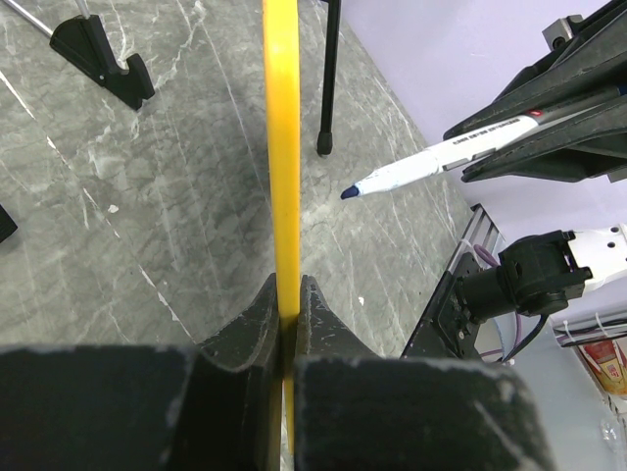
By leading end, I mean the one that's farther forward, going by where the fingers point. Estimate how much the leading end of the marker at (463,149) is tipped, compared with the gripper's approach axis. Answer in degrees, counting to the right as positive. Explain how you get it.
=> Ends: right (626,85); left (340,197)
Axis, left to right (right, down, forward): (0.89, -0.37, 0.26)
Fingers: (0.01, -0.77, 0.64)
Result: 62
